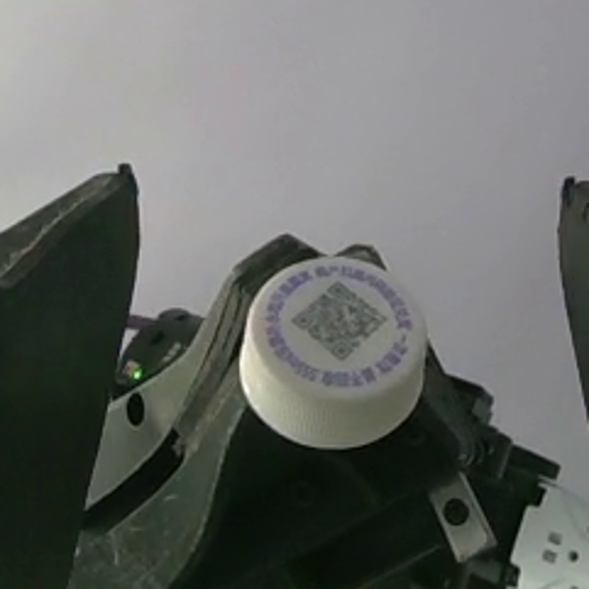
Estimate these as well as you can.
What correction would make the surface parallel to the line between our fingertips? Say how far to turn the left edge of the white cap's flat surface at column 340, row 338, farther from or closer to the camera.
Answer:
turn it farther from the camera by 3°
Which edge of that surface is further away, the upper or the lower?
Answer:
the upper edge
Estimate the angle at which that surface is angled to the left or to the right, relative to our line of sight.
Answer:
to the right by 2°
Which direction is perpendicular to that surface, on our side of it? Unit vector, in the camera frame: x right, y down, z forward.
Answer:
x=0.00, y=-0.53, z=-0.85
